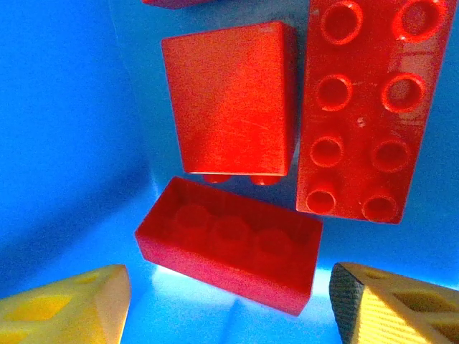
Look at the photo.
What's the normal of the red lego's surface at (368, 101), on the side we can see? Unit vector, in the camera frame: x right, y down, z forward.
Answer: [-0.27, 0.40, -0.87]
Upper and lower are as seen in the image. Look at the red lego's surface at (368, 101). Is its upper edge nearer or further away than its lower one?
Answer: Nearer
